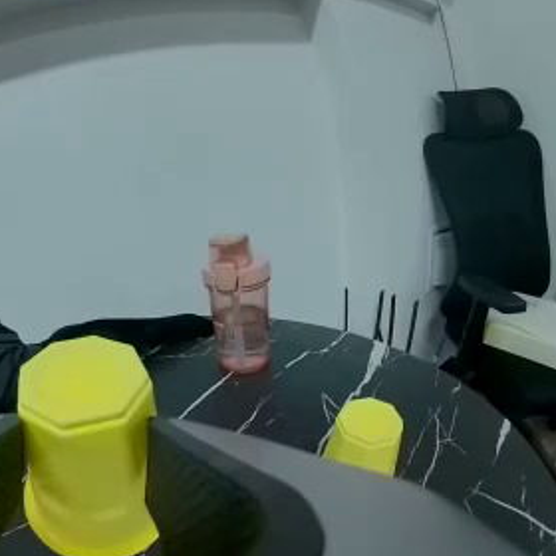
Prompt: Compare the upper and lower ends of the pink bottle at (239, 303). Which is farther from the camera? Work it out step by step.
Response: Ends: lower (247, 373); upper (228, 236)
Axis, upper to lower (right, down, forward): x=0.09, y=0.91, z=0.39
Result: lower

